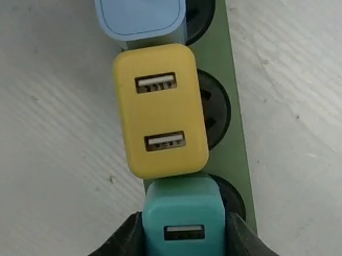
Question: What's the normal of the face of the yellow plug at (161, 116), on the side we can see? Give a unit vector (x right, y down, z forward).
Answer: x=0.00, y=0.04, z=-1.00

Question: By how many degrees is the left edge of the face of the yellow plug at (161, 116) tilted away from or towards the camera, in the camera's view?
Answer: Away from the camera by 1 degree

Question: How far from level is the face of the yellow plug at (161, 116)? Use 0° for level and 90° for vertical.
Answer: 6 degrees

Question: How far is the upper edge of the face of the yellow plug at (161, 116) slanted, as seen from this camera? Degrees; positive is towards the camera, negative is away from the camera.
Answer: 0

